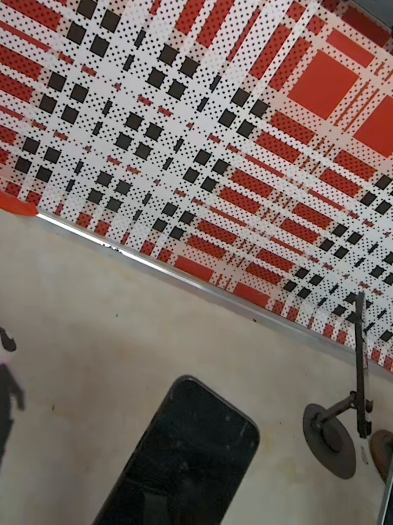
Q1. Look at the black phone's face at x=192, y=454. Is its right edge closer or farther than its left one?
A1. farther

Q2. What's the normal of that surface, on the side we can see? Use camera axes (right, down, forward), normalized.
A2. x=0.17, y=0.03, z=-0.99

